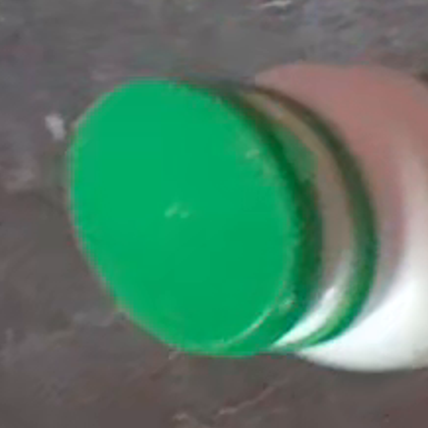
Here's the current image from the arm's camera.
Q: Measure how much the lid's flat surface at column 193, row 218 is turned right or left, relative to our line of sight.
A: left by 48 degrees
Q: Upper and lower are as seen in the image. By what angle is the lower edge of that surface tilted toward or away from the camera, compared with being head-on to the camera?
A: away from the camera by 7 degrees
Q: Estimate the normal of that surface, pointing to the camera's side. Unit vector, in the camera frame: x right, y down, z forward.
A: [-0.73, 0.08, -0.68]
